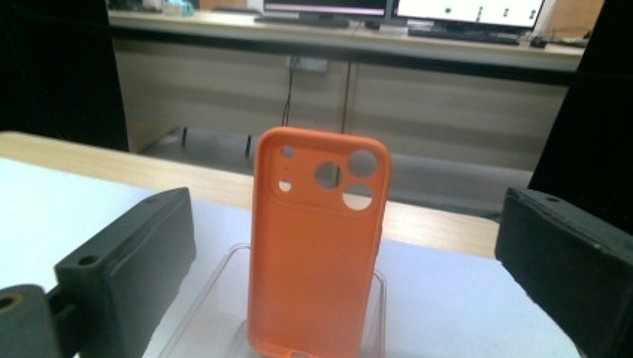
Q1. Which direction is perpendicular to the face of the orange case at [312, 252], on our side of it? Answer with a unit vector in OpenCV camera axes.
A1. [-0.17, 0.23, -0.96]

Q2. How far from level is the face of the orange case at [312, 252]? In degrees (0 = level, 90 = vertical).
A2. 71 degrees

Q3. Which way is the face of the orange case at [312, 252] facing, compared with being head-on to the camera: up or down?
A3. Down

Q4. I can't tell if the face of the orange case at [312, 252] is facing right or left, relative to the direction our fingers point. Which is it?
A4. Left

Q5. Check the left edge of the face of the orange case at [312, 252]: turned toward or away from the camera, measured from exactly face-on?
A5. Away from the camera

